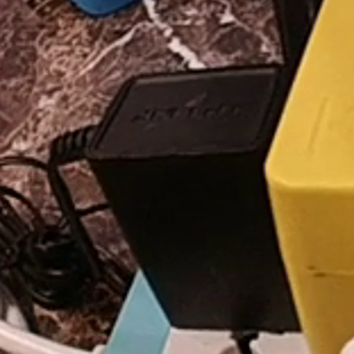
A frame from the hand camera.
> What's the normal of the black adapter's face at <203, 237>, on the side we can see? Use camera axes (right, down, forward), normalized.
(-0.25, 0.63, -0.73)
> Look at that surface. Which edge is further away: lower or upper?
lower
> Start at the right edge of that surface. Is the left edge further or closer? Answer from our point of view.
further
